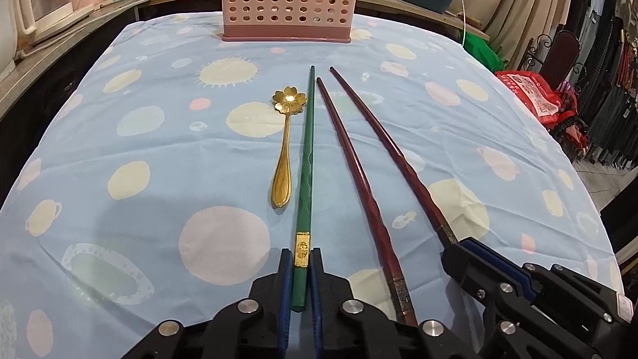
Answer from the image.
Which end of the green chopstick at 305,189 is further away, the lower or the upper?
upper
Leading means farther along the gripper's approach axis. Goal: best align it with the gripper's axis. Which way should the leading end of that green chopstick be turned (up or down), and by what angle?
turn it 35 degrees down
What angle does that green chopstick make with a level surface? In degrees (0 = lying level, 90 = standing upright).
1 degree
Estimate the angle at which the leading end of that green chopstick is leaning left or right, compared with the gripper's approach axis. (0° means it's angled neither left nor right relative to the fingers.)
4 degrees right
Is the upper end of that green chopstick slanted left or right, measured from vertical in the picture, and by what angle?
3 degrees right
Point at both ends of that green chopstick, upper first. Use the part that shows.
312,66 and 297,312
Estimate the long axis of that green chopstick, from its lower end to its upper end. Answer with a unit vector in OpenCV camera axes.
x=0.01, y=-0.75, z=0.66
